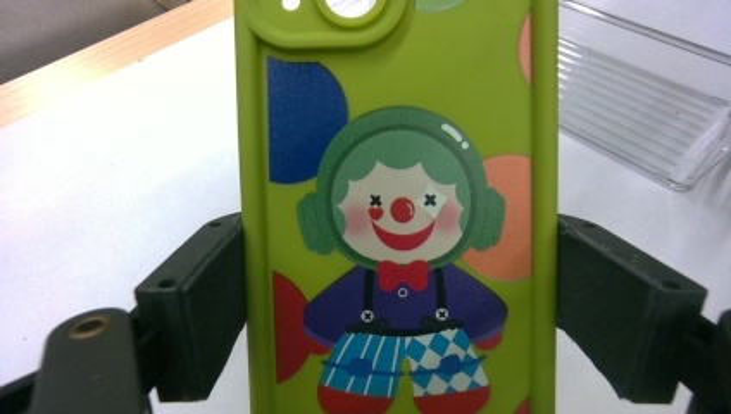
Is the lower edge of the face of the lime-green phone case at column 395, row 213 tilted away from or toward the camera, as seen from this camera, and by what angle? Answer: Away from the camera by 5°.
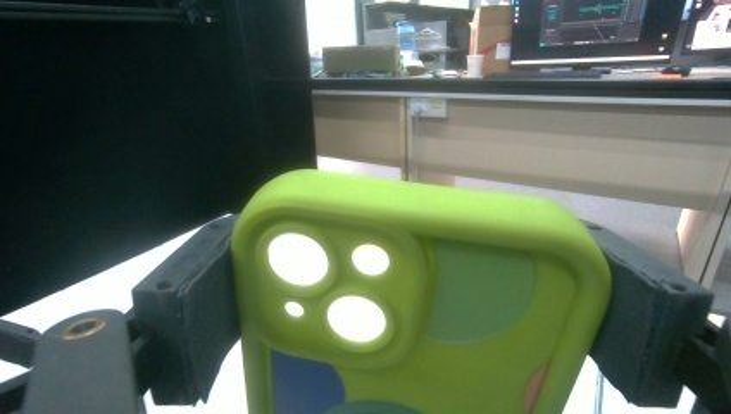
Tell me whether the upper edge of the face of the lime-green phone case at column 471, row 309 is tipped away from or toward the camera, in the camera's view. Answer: Toward the camera.
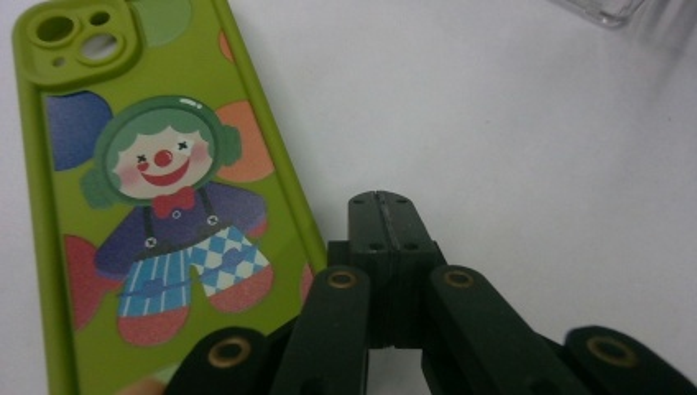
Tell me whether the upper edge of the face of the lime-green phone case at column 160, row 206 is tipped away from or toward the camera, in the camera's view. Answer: Away from the camera.
